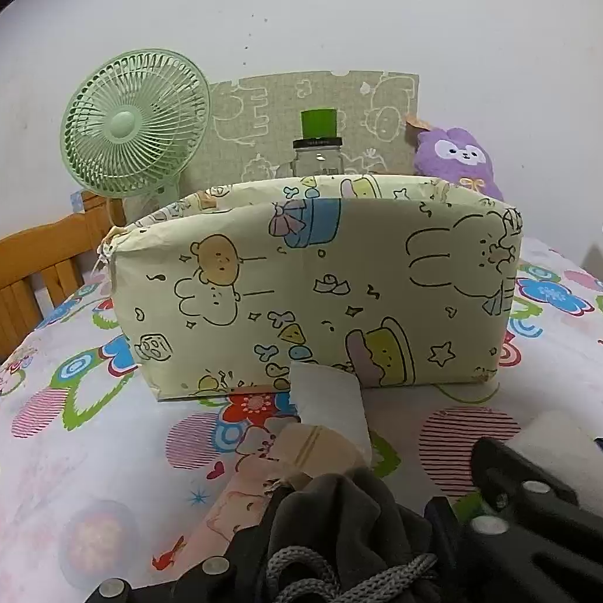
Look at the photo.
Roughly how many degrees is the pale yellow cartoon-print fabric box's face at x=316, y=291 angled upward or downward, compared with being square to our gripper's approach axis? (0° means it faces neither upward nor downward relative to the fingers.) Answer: Downward by 28°.
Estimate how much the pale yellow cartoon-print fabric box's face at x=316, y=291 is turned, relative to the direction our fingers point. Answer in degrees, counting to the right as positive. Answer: 4
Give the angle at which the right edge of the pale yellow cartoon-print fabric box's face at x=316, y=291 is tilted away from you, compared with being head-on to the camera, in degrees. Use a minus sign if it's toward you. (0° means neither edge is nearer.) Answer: -2
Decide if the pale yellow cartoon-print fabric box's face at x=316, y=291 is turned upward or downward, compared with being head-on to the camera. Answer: Downward.
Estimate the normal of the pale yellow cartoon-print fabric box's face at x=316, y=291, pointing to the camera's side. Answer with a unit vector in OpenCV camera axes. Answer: x=-0.07, y=0.44, z=-0.90
